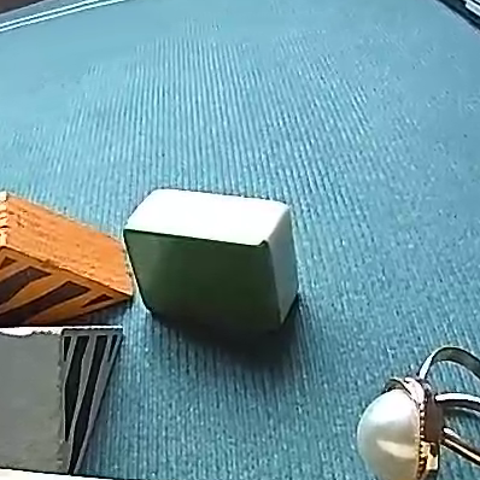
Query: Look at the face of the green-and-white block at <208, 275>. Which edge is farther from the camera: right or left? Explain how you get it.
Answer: Normal (right, down, forward): [-0.35, 0.58, -0.73]
Result: left
